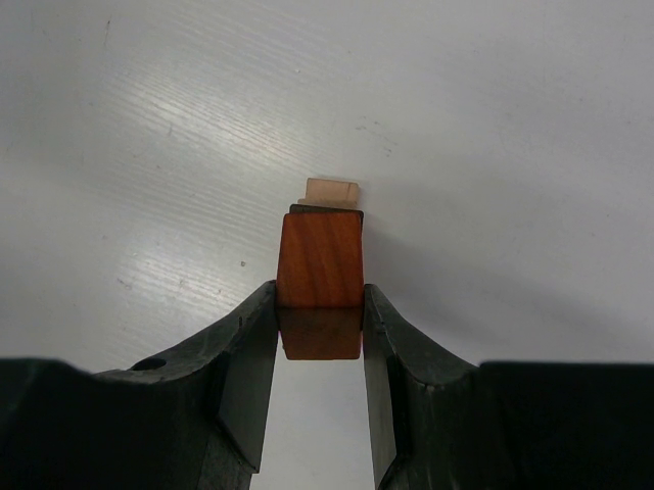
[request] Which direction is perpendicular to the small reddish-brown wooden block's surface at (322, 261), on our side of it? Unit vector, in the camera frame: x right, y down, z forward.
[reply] [-0.01, -0.56, -0.83]
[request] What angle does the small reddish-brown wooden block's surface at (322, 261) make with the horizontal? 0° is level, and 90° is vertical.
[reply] 39°
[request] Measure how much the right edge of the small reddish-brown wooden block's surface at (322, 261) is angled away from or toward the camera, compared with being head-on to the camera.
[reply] 1° toward
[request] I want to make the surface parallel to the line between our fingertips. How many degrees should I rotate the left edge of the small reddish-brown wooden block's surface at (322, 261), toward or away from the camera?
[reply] Turn it 1° away from the camera
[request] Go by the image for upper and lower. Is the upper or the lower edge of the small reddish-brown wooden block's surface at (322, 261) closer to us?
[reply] Lower
